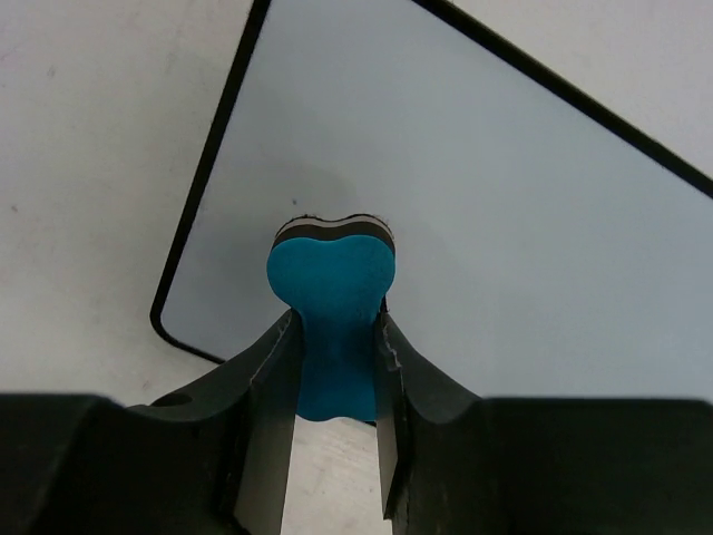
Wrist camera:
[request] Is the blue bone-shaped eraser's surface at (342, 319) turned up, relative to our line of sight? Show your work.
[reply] Normal (right, down, forward): [0.01, 0.44, -0.90]
Result: No
